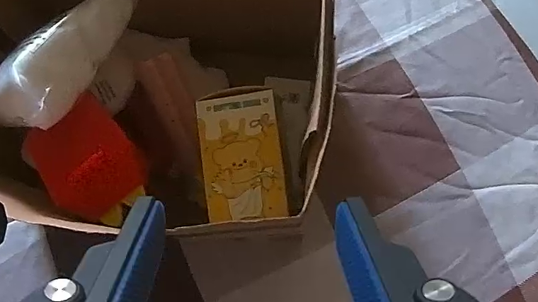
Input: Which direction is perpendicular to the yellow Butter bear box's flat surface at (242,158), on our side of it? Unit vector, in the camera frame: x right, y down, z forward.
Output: (-0.12, -0.03, -0.99)
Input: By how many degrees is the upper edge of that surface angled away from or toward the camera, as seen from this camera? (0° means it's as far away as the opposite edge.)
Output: 1 degree away
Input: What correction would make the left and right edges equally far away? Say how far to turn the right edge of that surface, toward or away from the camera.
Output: Turn it 10 degrees away from the camera
